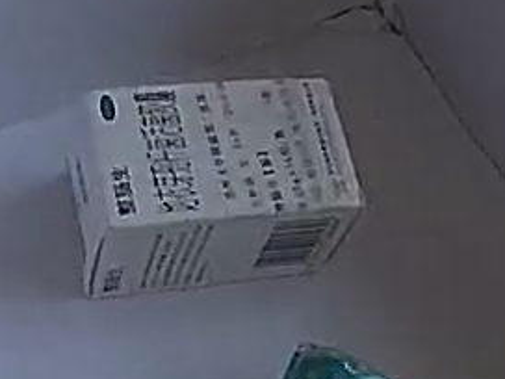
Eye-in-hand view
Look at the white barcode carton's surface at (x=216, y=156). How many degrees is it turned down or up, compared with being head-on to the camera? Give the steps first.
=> Normal (right, down, forward): (0.24, -0.49, -0.84)
Result: up by 32°
